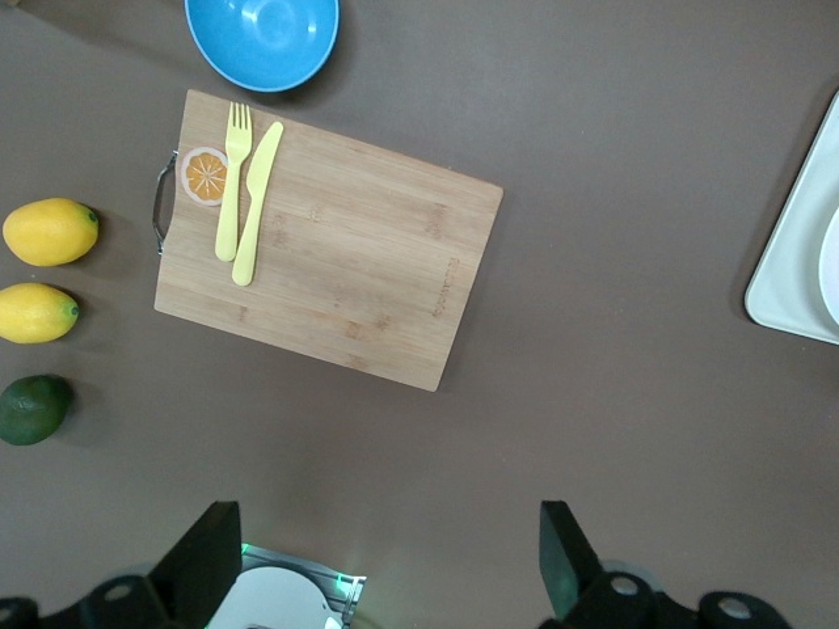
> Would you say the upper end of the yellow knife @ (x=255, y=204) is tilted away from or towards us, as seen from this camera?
towards
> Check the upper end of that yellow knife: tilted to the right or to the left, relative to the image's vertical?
right
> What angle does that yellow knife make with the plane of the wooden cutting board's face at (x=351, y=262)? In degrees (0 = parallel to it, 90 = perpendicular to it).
0 degrees
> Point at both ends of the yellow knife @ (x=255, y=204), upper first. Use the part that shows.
(x=270, y=119) and (x=241, y=285)
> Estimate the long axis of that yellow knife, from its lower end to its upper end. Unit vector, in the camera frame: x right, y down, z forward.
[0.26, -0.93, -0.26]
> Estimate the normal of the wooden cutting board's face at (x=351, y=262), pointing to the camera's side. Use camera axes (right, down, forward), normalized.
[-0.03, 0.27, -0.96]
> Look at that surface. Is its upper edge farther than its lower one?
no
